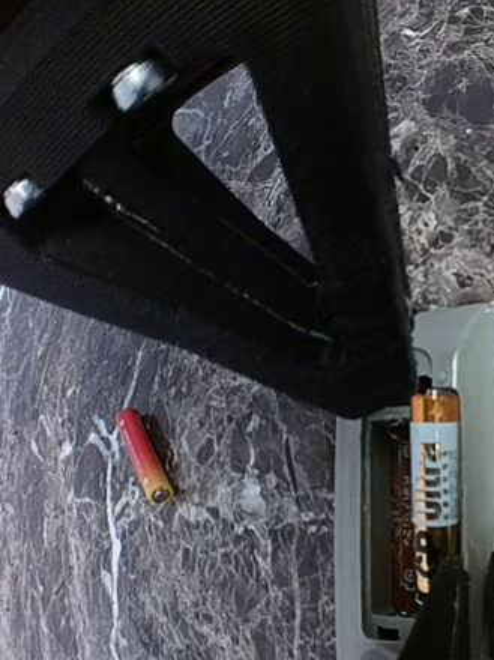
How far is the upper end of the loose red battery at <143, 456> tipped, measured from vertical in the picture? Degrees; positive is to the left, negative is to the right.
23
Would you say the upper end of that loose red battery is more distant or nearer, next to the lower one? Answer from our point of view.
More distant
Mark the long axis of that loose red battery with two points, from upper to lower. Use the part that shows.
<125, 409> and <164, 502>
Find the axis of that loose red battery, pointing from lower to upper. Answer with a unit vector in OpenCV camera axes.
(-0.41, -0.57, 0.71)
